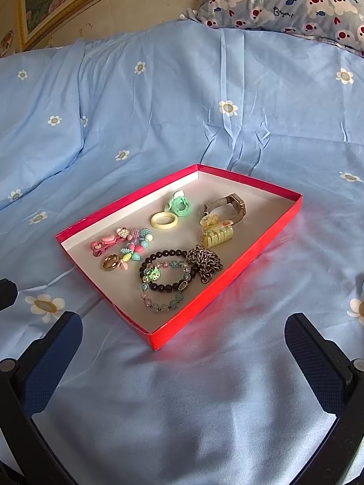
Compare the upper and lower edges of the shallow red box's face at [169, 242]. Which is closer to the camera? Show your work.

Normal (right, down, forward): x=-0.11, y=-0.79, z=-0.61
Result: lower

